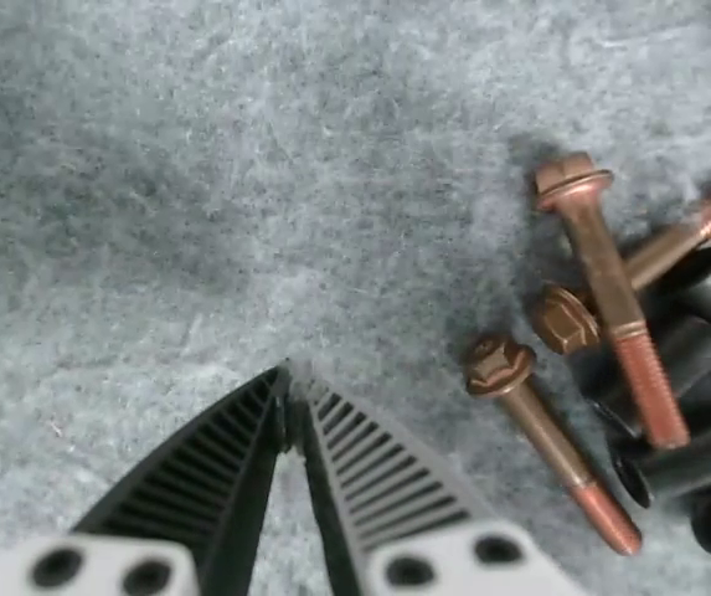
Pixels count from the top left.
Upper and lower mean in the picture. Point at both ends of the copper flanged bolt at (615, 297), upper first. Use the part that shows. (560, 158) and (672, 448)
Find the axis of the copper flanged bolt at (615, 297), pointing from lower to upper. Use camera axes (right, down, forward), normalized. x=-0.27, y=-0.94, z=0.19
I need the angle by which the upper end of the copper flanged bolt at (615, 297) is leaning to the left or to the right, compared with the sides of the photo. 21° left
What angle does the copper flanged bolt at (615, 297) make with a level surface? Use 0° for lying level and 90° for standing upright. 15°
